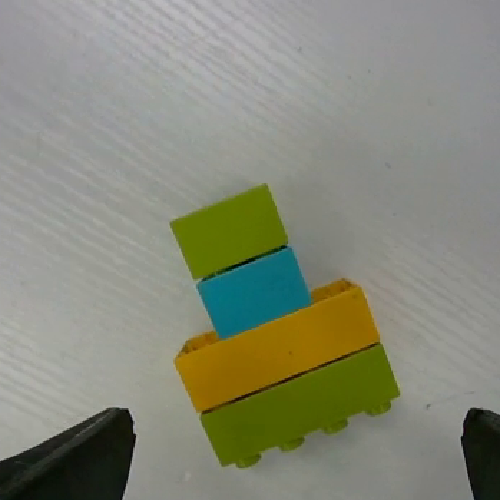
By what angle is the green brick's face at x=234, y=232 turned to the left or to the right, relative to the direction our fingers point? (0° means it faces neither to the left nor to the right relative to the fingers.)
7° right.
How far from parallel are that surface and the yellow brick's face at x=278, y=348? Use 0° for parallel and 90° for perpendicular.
2°.
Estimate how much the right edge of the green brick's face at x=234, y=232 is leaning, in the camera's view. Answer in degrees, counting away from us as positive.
-1
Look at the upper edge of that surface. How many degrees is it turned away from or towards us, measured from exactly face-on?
3° towards.
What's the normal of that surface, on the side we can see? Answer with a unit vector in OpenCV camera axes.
[0.00, 0.07, -1.00]
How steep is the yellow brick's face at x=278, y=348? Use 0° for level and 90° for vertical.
0°.
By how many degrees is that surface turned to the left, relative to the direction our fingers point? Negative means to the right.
-6
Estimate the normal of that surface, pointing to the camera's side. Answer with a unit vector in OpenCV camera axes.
[-0.01, 0.04, -1.00]
